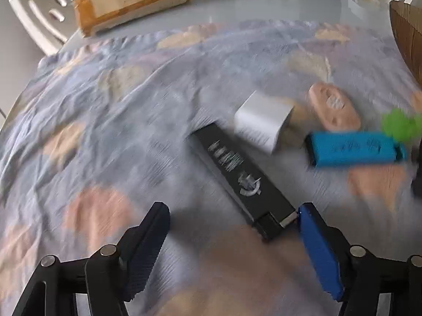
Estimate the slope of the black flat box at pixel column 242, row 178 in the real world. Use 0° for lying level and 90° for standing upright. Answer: 1°
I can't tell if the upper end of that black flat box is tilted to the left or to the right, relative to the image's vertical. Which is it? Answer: to the left
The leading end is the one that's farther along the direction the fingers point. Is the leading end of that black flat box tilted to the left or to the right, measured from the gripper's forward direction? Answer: to the left
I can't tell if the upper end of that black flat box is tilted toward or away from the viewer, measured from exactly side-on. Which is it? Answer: away from the viewer
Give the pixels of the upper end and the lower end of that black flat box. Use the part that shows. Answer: column 201, row 124 and column 283, row 232
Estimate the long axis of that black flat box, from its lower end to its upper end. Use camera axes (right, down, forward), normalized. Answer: [-0.49, -0.70, 0.51]
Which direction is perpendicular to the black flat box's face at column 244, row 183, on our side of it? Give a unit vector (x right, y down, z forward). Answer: [-0.08, -0.55, -0.83]
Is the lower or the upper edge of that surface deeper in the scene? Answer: the upper edge
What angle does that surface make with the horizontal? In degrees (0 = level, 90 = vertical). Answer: 1°
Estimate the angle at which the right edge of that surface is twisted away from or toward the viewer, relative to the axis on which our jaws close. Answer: 1° toward the viewer
